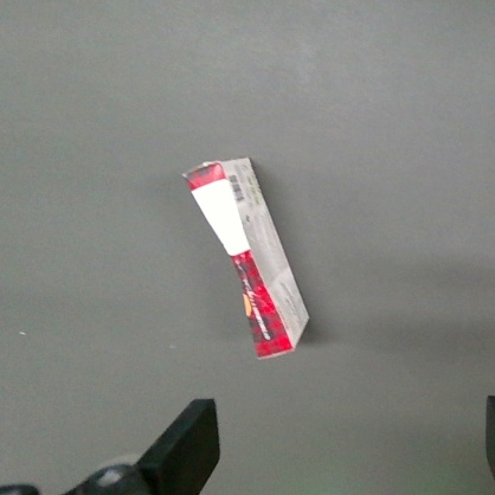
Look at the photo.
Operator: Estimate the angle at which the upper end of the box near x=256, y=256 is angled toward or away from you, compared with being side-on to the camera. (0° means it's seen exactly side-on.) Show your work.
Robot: Ends: upper x=218, y=158; lower x=292, y=350
Axis, lower to upper (right, down, forward): (-0.35, -0.93, -0.09)
Result: Toward by 7 degrees
